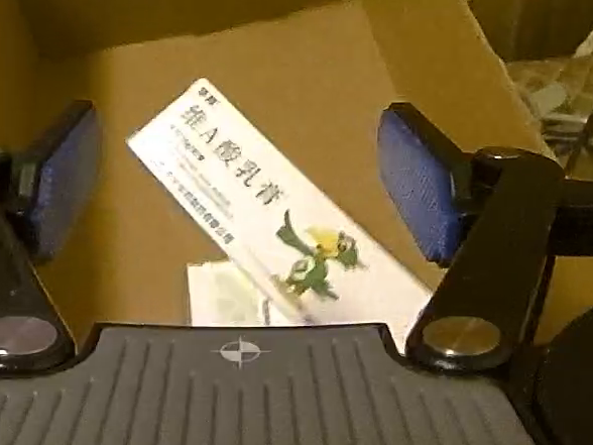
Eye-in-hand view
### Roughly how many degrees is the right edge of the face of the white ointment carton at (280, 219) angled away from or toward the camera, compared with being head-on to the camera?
toward the camera by 6°

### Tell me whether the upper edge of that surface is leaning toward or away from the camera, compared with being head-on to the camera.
away from the camera

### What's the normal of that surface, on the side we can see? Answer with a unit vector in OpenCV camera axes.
(-0.08, -0.49, -0.87)

